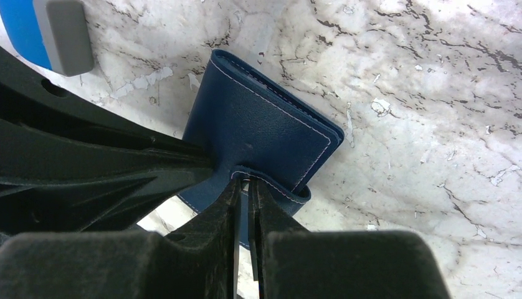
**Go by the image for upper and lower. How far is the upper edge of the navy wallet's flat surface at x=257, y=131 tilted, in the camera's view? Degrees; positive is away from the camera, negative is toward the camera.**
-24

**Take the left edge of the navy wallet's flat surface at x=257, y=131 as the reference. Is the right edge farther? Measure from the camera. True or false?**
false

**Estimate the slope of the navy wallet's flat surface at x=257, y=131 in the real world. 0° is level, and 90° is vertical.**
3 degrees

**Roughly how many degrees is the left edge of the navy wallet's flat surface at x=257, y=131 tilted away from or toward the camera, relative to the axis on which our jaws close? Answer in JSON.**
{"direction": "away", "degrees": 24}

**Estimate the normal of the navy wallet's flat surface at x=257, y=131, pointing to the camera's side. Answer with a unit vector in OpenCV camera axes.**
(-0.39, 0.43, -0.82)

